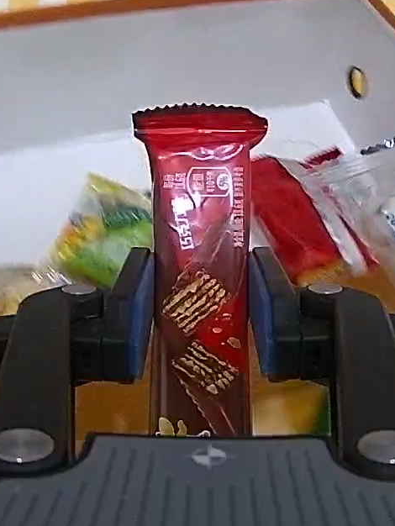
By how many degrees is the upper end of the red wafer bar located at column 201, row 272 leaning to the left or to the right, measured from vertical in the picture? 0 deg
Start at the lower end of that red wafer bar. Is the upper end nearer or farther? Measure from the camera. Farther
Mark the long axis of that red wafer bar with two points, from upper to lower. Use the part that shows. column 202, row 104 and column 201, row 438
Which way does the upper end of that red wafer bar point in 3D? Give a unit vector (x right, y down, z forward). [0.01, -0.98, 0.21]
